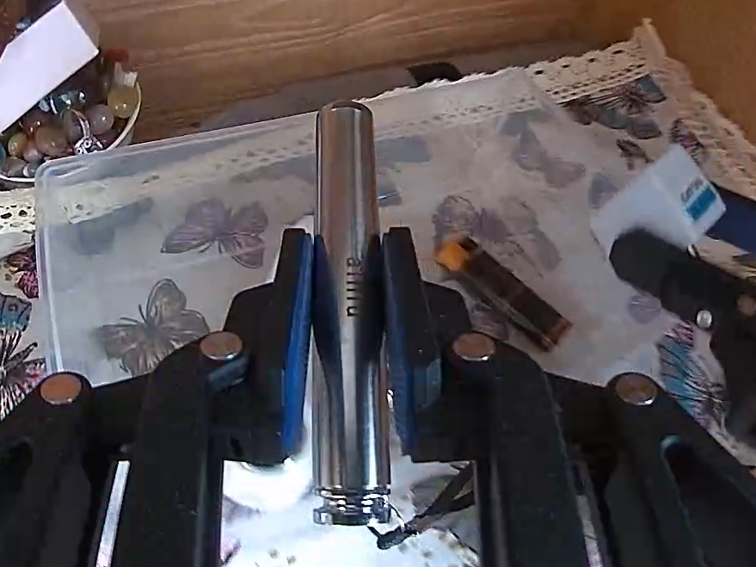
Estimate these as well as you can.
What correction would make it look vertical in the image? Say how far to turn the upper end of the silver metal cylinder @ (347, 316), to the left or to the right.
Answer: 0 deg
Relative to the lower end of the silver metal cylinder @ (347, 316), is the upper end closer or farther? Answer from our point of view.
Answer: farther
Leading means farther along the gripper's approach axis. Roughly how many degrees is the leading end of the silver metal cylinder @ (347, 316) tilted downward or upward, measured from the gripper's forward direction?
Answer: 32 deg up
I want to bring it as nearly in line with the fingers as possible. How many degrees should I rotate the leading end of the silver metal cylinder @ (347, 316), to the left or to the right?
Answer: 0 deg
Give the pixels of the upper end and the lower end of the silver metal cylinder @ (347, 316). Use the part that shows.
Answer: (346, 102) and (348, 526)
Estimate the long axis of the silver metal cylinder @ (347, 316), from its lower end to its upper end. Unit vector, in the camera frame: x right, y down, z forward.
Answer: (-0.04, -0.91, 0.41)
